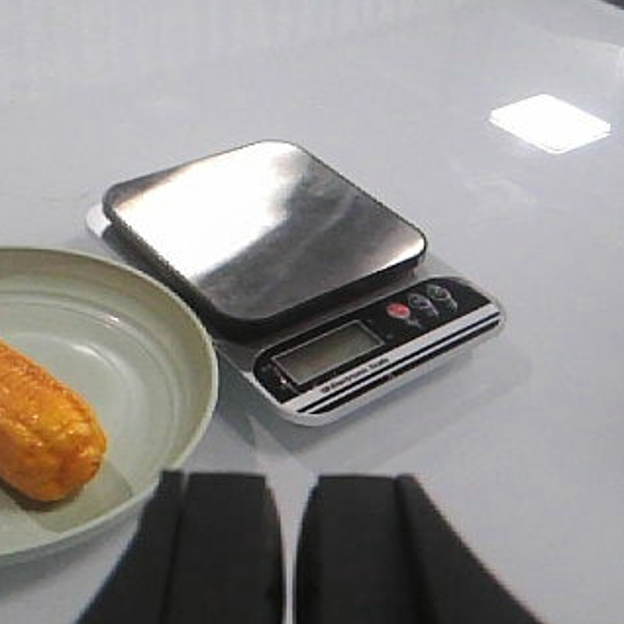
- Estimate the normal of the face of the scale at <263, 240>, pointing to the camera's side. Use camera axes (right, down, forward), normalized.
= (0.10, -0.79, -0.61)
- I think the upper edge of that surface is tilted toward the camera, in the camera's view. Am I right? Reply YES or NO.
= NO
